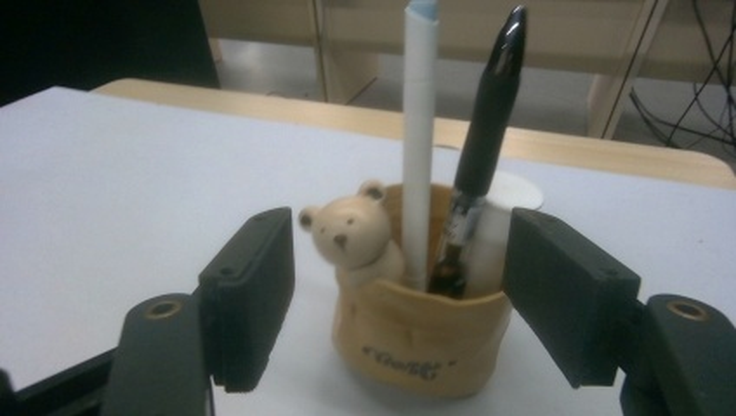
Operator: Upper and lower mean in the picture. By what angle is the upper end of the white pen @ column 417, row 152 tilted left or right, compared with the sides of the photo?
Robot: Right by 1 deg
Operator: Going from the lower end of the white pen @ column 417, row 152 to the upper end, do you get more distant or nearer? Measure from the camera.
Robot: Nearer
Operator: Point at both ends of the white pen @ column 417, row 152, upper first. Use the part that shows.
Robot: column 420, row 0 and column 414, row 289
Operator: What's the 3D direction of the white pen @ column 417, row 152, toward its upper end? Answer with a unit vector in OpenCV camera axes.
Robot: [-0.03, -0.92, -0.38]
